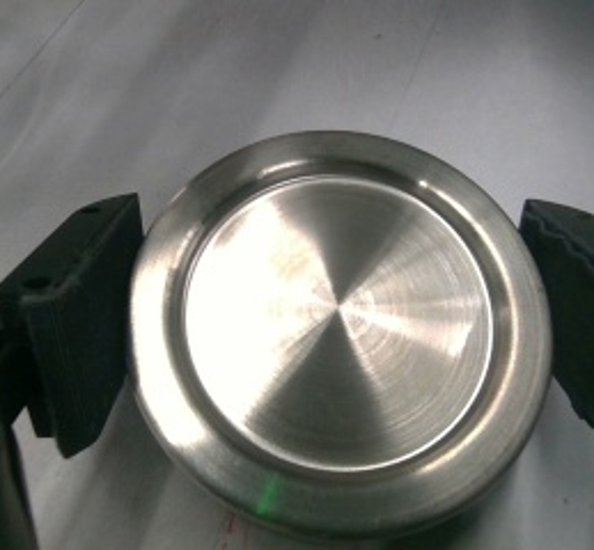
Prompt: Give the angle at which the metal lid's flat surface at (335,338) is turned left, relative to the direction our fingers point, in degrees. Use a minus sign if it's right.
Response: -1

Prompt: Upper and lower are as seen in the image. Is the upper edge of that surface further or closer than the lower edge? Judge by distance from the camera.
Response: further

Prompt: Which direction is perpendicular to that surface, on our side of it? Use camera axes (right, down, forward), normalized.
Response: x=0.01, y=-0.36, z=-0.93

